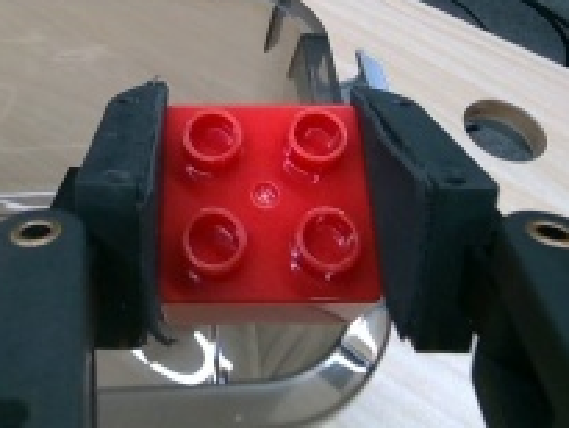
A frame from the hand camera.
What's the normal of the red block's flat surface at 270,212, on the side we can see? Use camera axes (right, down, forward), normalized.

(0.11, -0.26, -0.96)

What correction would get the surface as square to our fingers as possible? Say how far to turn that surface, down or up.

turn it 43 degrees down

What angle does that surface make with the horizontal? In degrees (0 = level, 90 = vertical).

18 degrees

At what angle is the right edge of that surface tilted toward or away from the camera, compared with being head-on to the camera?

5 degrees away from the camera

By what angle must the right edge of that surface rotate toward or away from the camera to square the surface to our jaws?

turn it 1 degree away from the camera

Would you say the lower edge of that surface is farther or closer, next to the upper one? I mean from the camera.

closer

